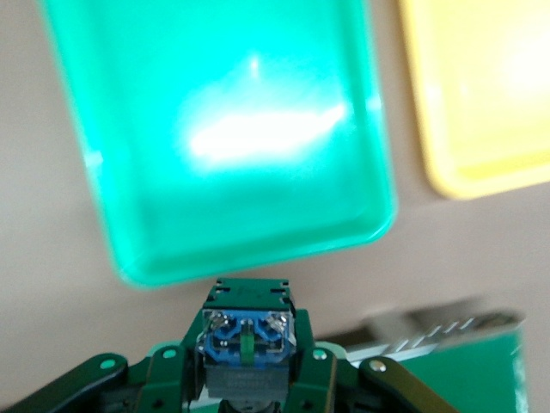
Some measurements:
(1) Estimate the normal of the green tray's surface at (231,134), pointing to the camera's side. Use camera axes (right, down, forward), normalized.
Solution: (0.04, 0.13, -0.99)
